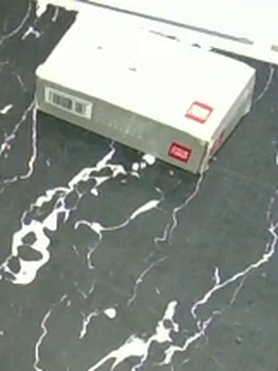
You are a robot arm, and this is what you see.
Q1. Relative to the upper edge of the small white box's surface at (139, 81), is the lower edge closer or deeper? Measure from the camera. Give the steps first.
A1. Normal (right, down, forward): [0.10, -0.53, -0.84]
Result: closer

